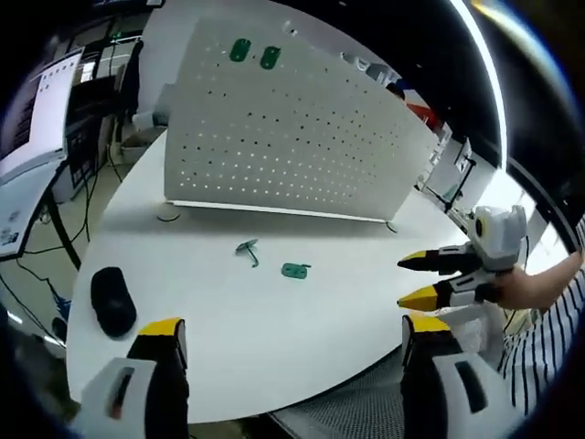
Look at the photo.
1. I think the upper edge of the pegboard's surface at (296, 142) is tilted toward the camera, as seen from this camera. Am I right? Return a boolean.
True
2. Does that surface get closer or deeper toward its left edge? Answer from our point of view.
Closer
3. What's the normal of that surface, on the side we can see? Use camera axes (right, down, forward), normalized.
x=0.32, y=0.63, z=-0.71
